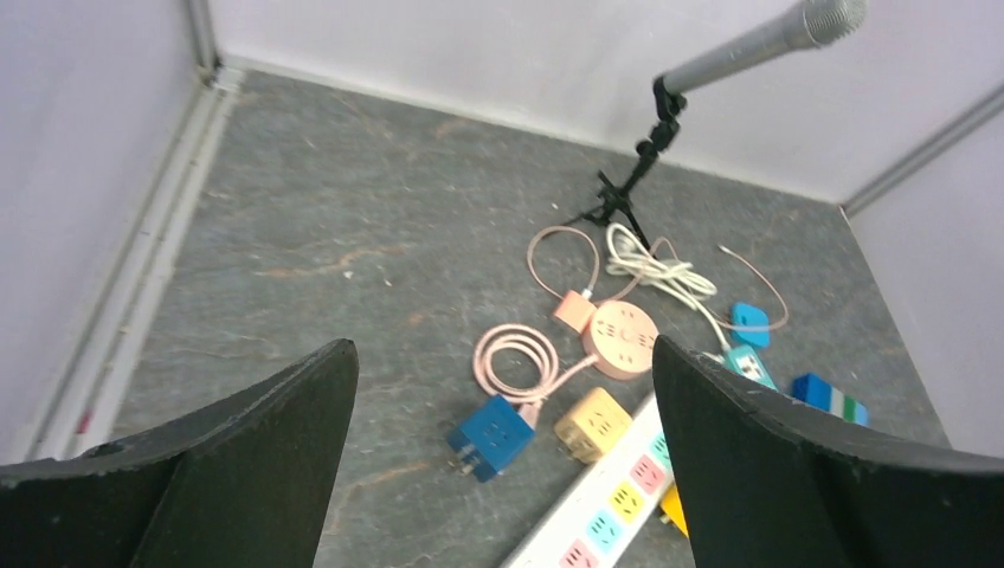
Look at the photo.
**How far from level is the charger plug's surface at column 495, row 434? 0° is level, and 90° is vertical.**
1°.

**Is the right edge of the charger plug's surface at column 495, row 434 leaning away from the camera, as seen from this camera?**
Yes.

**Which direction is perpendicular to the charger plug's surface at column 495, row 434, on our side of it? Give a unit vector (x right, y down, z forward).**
[0.27, -0.49, -0.83]

